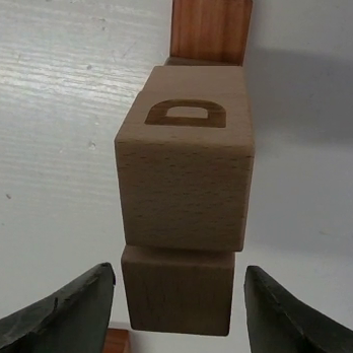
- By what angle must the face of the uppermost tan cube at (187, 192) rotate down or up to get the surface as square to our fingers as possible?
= turn it 12° down
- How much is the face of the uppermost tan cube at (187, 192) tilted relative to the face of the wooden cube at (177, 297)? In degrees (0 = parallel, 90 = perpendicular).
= 3°
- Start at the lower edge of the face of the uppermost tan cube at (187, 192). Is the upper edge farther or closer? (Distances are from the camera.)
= closer
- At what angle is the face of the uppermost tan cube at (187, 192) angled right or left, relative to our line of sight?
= 8° left
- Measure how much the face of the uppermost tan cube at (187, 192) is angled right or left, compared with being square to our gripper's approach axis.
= 6° left
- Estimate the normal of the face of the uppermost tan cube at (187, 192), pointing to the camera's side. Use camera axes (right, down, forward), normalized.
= [-0.14, 0.52, -0.85]
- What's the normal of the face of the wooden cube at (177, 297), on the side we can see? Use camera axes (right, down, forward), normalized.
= [-0.12, 0.48, -0.87]
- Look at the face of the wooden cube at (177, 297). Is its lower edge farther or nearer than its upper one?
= farther
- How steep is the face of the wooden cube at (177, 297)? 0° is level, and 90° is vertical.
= 2°
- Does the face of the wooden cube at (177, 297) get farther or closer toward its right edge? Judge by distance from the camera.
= closer
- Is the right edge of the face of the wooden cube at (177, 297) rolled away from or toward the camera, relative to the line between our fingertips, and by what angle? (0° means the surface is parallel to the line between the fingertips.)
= 4° toward the camera
